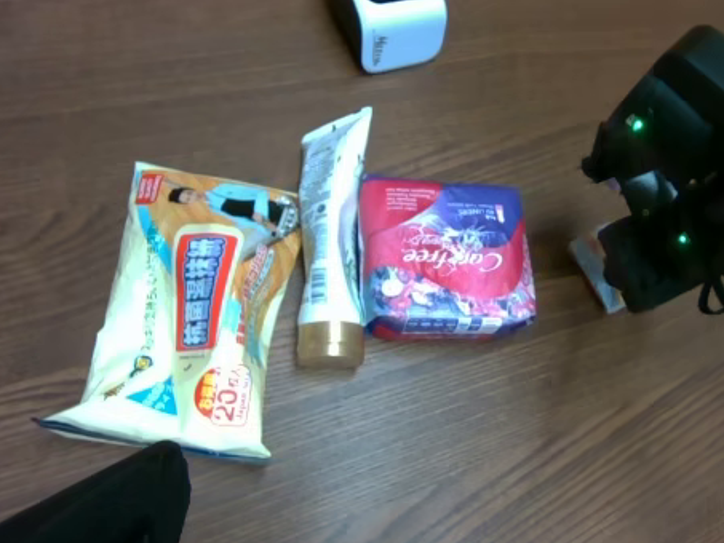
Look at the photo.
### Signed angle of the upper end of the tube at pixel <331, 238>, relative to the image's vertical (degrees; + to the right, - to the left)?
1

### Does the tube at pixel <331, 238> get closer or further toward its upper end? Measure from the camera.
Further.

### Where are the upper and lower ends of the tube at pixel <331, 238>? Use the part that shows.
<333, 104> and <330, 366>

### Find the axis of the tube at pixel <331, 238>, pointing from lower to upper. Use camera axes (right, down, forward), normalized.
x=-0.01, y=-0.91, z=0.41

